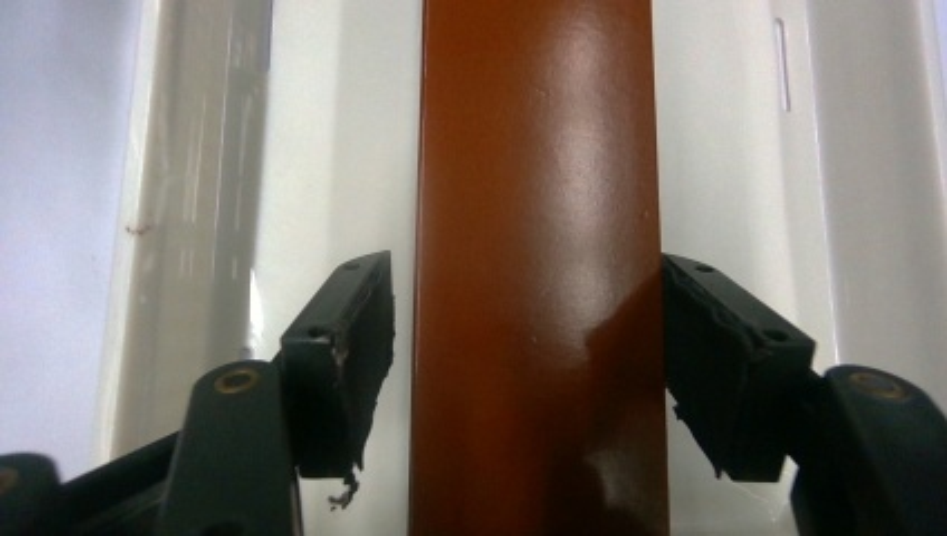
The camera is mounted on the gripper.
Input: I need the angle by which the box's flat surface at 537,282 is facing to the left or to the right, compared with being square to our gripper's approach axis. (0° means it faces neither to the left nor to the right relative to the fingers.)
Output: to the right by 3 degrees
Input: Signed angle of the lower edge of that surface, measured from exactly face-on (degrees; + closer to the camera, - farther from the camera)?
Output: 4
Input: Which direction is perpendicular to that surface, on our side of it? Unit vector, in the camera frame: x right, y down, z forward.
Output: x=0.06, y=-0.10, z=-0.99
